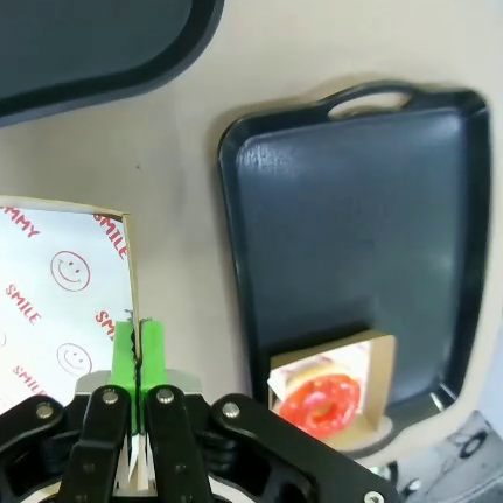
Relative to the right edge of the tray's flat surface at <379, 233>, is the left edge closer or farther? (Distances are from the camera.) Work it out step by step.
Normal (right, down, forward): (0.27, 0.35, -0.90)
Result: closer
